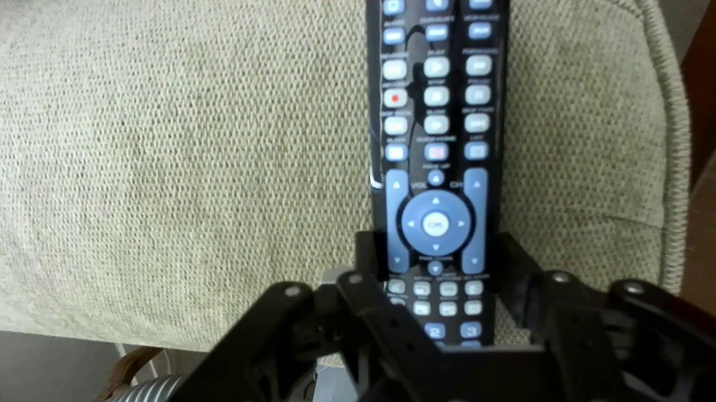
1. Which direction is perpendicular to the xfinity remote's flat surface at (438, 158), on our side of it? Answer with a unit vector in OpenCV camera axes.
x=-0.11, y=0.20, z=-0.97
